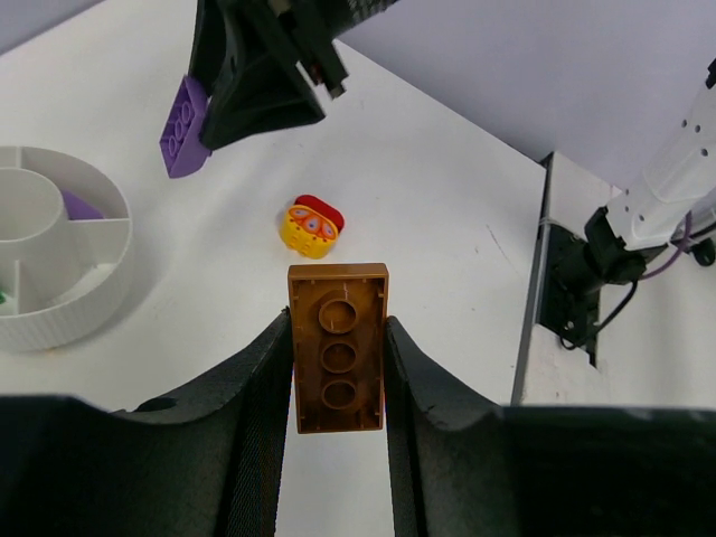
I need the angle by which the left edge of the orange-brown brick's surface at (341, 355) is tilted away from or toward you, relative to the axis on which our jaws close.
Toward by 4°.

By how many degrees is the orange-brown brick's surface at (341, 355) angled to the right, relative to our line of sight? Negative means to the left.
2

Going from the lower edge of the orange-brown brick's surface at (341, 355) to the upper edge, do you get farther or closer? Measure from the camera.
Closer.

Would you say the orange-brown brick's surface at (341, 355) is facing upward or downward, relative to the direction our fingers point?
Up.

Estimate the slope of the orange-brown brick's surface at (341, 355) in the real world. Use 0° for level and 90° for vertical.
54°.

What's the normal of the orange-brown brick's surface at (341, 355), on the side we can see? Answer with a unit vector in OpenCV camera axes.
(0.07, 0.37, -0.93)

